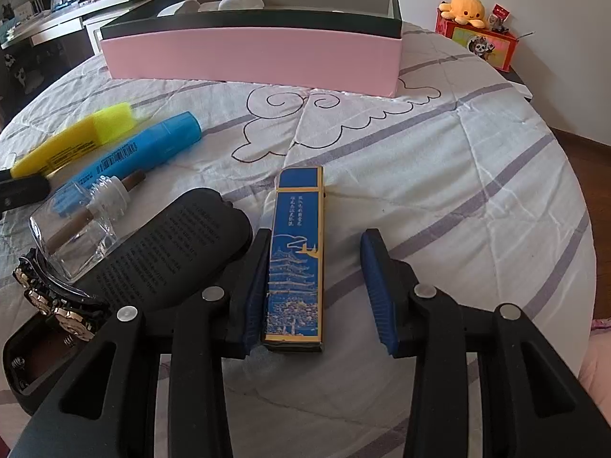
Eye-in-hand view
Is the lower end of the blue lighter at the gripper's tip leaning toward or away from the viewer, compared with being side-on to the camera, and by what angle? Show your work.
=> Ends: lower column 292, row 350; upper column 301, row 166
Axis, upper to lower (right, down, forward): (-0.03, 0.83, -0.55)
Result: 31° toward the viewer
